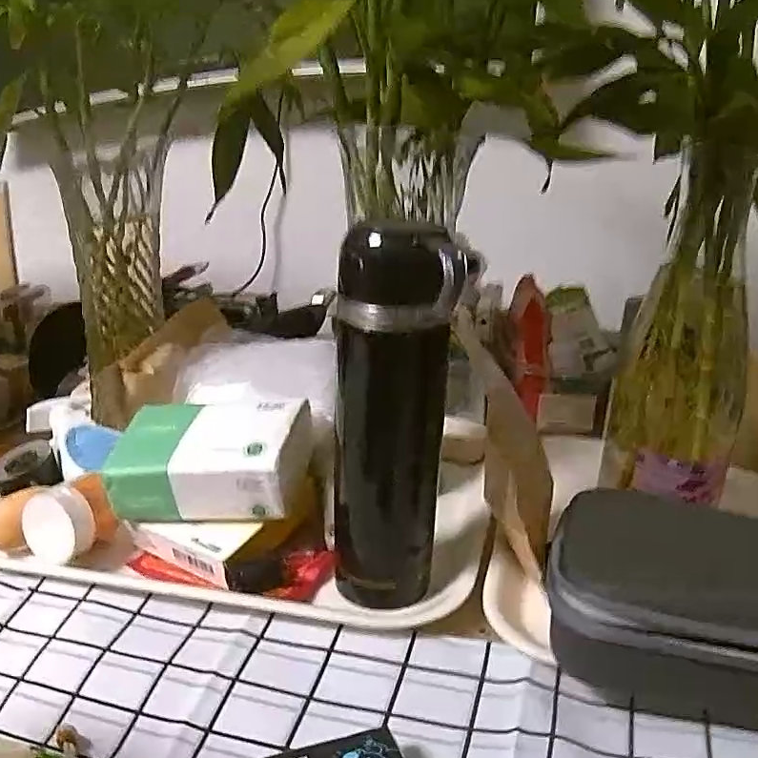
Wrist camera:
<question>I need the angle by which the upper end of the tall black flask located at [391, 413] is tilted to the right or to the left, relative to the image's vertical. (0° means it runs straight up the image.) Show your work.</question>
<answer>Ends: upper [403, 221]; lower [382, 608]
Result: 3° right</answer>
